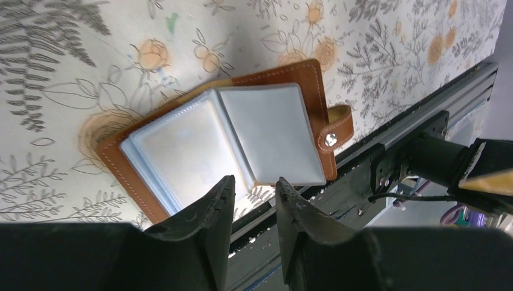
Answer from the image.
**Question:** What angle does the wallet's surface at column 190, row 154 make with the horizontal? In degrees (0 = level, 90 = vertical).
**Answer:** 2 degrees

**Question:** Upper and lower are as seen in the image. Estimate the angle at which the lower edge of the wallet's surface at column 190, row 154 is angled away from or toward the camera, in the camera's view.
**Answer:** 22 degrees away from the camera

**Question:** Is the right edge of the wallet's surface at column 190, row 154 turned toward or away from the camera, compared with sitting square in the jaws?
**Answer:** Away from the camera

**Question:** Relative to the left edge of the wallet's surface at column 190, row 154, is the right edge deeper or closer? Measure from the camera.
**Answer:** Deeper

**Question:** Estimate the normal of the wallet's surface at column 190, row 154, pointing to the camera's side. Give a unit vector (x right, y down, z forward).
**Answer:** x=0.56, y=0.33, z=-0.76

